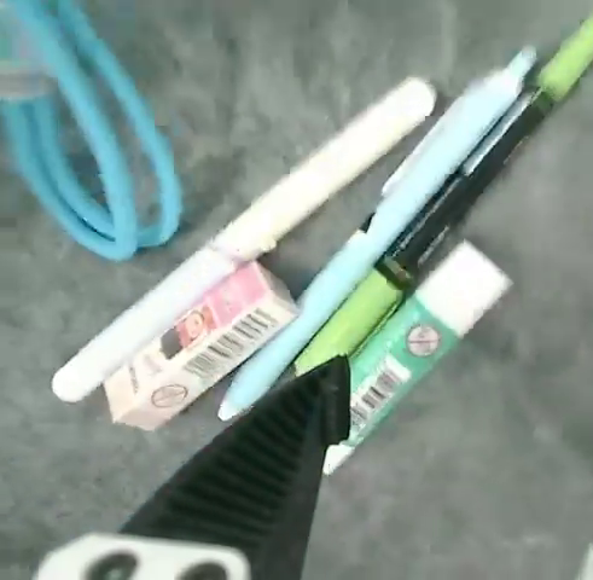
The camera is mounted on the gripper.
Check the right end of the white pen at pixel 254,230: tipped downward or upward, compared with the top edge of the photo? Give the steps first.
Ends: right 432,85; left 54,393
Result: up
